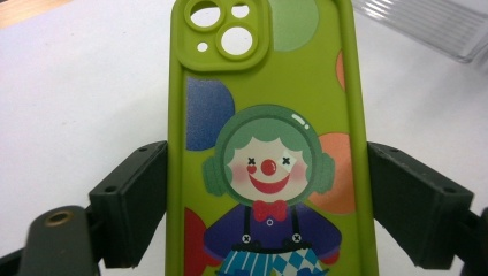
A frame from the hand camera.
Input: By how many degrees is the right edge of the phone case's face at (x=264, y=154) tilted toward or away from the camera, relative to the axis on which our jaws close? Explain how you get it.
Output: Normal (right, down, forward): [0.01, -0.13, -0.99]
Line between the fingertips: [1.00, 0.00, 0.00]
Result: 0 deg
